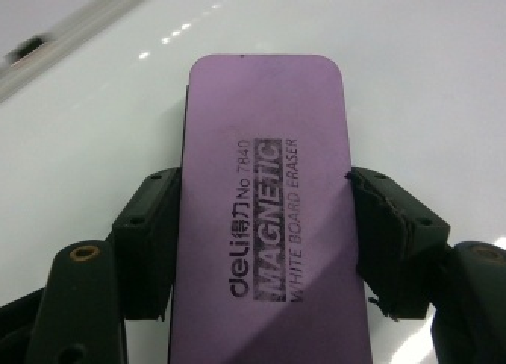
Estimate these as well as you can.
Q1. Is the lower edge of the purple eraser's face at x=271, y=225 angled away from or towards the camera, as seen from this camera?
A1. Towards the camera

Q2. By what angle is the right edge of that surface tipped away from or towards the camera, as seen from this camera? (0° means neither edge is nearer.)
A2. Away from the camera by 6 deg

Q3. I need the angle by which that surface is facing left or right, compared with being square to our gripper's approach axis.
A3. 0 deg

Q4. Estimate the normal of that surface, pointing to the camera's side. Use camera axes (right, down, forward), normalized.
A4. x=0.06, y=-0.36, z=-0.93

